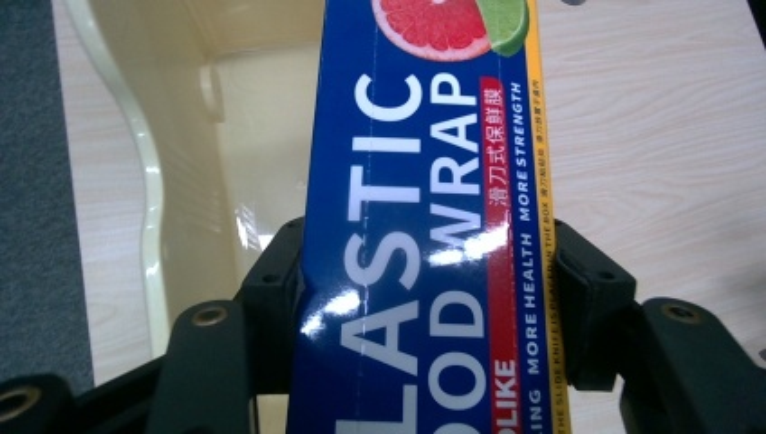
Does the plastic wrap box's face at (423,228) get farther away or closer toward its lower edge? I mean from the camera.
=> Closer
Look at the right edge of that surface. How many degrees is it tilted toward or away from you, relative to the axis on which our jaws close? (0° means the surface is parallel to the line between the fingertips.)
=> 2 deg away
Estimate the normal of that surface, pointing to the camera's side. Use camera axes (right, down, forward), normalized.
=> [0.03, -0.27, -0.96]
